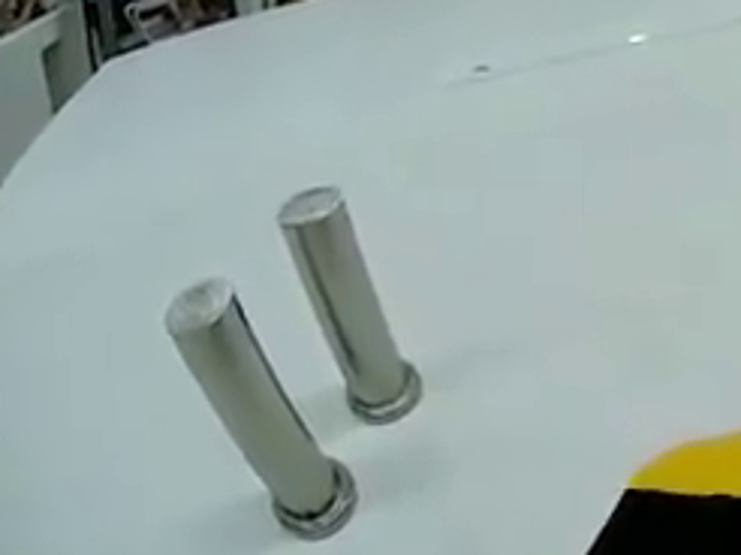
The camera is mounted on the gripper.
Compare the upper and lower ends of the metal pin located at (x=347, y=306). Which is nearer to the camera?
Upper
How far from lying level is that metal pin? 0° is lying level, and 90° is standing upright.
88°
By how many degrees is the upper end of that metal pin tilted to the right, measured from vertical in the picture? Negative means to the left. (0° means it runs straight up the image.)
-20
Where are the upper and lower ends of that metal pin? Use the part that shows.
(x=310, y=188) and (x=395, y=419)
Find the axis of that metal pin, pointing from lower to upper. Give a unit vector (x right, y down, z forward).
x=-0.27, y=-0.82, z=-0.50
